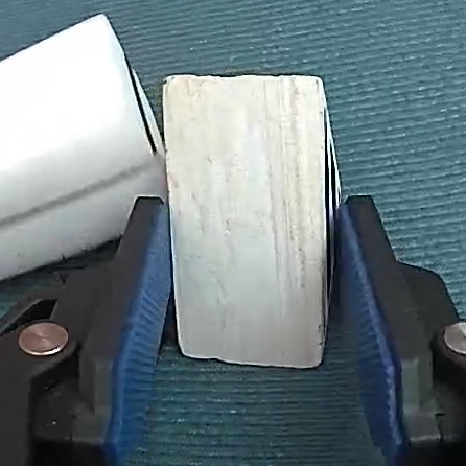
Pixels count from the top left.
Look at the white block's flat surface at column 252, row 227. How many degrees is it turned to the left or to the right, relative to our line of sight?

Left by 6 deg

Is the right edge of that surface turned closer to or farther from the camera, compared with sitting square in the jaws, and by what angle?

Closer by 6 deg

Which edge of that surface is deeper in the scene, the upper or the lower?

Lower

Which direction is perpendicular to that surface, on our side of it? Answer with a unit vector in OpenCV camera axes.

[-0.12, 0.32, -0.94]

